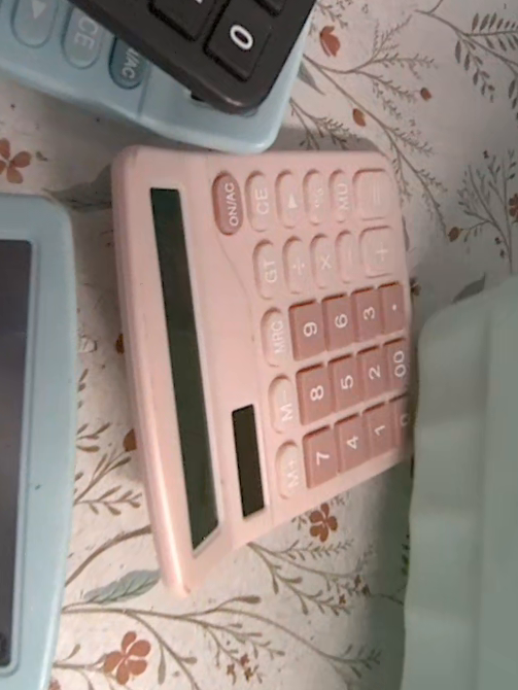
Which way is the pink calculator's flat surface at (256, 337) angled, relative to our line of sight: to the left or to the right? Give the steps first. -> Normal (right, down, forward): x=0.68, y=-0.01, z=-0.73
Result: Right
